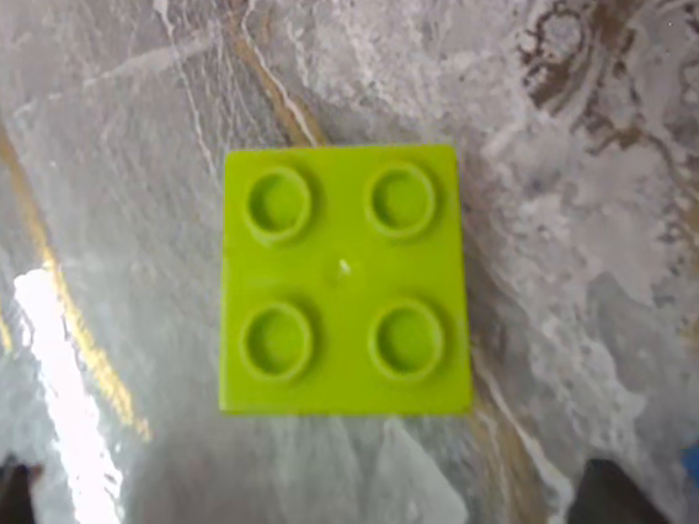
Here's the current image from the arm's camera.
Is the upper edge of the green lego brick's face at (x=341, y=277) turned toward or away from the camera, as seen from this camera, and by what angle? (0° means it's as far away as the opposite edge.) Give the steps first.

Normal (right, down, forward): x=-0.03, y=-0.10, z=-0.99
Result: 5° away from the camera

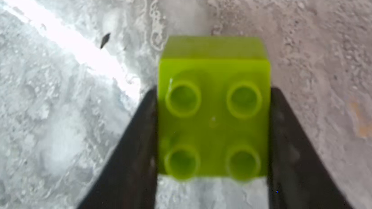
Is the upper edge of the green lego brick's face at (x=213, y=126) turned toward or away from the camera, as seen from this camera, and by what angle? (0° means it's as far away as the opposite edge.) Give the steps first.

Normal (right, down, forward): x=-0.09, y=0.35, z=-0.93
Result: 24° toward the camera

